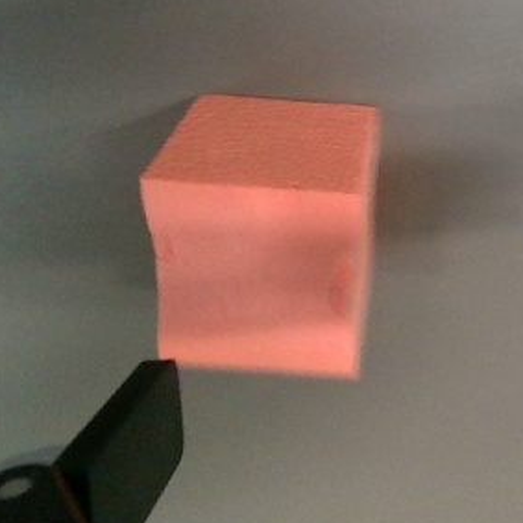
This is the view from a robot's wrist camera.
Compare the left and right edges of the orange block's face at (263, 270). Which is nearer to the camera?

the right edge

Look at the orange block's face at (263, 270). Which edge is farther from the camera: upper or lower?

the lower edge

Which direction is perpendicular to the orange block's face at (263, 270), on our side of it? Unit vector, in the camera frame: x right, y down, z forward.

x=-0.21, y=0.53, z=-0.82

